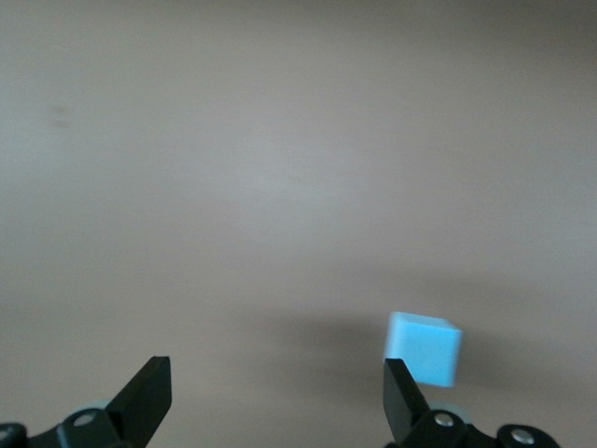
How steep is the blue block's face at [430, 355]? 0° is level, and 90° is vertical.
6°
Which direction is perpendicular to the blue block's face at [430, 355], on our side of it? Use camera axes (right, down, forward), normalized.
(-0.12, -0.12, -0.98)
